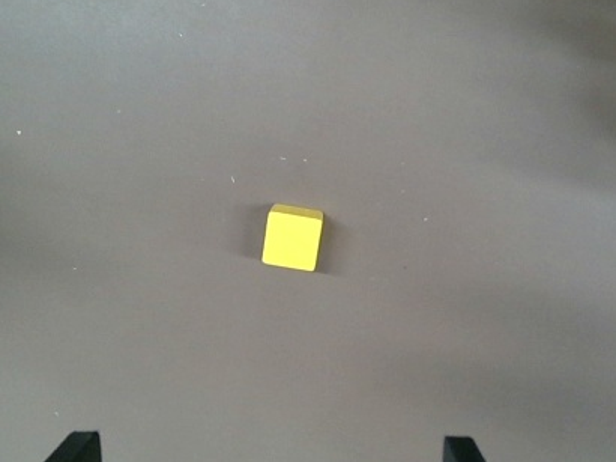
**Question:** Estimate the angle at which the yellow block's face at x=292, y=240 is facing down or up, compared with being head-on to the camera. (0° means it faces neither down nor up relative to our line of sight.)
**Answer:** 12 deg down.

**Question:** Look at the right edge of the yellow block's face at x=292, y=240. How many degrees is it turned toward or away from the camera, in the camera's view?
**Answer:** 6 deg toward the camera.

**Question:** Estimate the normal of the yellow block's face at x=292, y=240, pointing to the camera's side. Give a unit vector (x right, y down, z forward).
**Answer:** x=-0.07, y=0.19, z=-0.98

